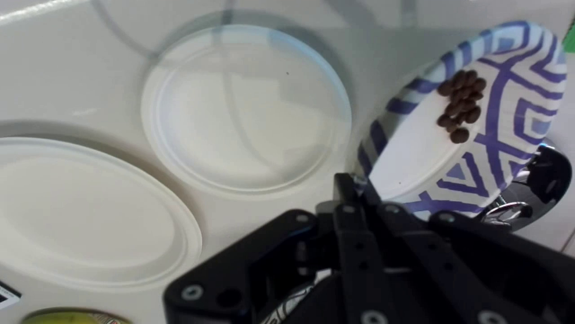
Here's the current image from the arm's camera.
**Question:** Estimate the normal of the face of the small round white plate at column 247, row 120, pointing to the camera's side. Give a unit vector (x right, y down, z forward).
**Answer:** x=0.02, y=0.65, z=-0.76

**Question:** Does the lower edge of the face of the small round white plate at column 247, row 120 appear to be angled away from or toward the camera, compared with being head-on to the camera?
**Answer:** away

